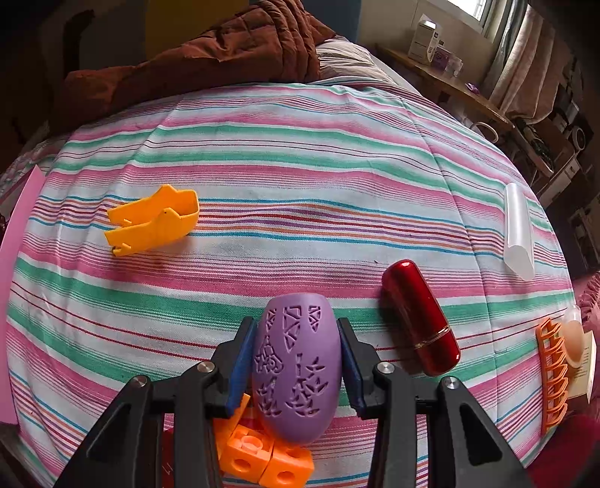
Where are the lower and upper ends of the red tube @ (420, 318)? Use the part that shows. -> (444, 374) and (393, 263)
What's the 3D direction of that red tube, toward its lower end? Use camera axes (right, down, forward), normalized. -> [0.35, 0.80, -0.48]
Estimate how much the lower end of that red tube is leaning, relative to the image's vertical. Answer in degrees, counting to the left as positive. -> -25
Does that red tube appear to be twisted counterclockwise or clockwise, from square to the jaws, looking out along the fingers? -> CCW
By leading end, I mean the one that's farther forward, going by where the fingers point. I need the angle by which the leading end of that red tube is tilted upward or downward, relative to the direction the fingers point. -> up by 48°
